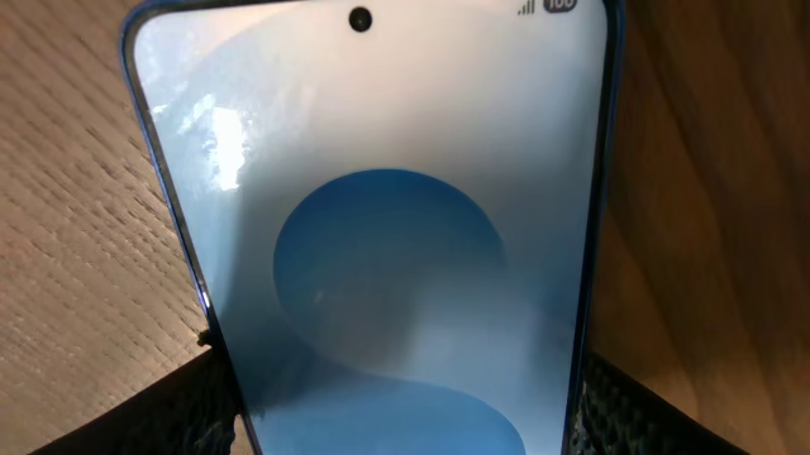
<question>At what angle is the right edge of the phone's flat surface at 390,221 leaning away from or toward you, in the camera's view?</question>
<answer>3 degrees toward me</answer>
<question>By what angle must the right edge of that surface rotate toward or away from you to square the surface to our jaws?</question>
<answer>Turn it 1 degree away from me</answer>
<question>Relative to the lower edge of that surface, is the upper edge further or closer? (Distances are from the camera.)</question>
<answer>Closer</answer>
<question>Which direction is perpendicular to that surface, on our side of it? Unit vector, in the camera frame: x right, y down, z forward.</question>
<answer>(-0.02, 0.35, -0.94)</answer>
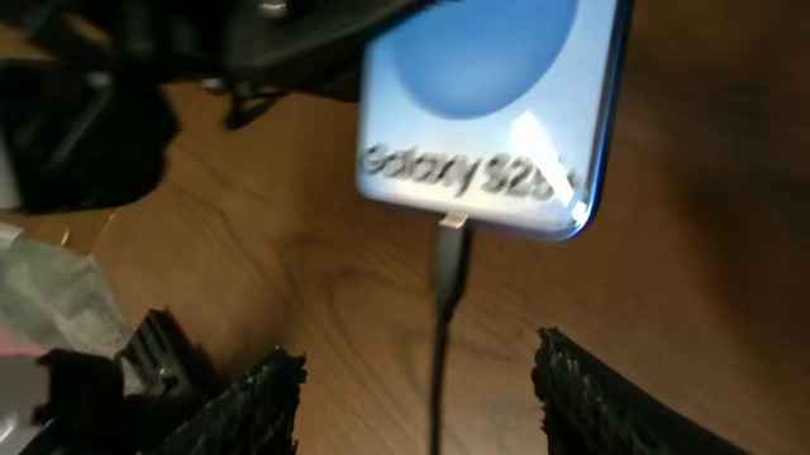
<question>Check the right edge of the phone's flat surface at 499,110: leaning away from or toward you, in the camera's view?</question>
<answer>Toward me</answer>
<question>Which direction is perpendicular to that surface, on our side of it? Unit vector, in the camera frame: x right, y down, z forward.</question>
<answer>(-0.61, 0.04, -0.79)</answer>
